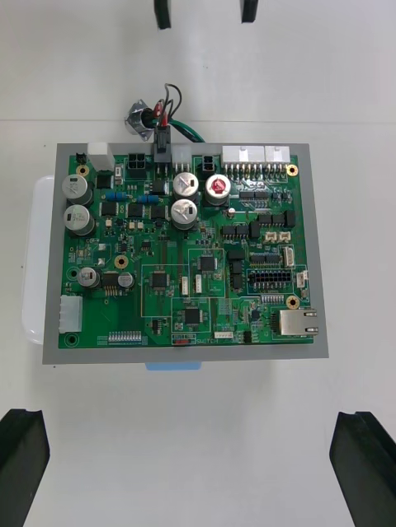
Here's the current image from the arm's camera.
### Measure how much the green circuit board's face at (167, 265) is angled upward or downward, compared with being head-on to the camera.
12° upward

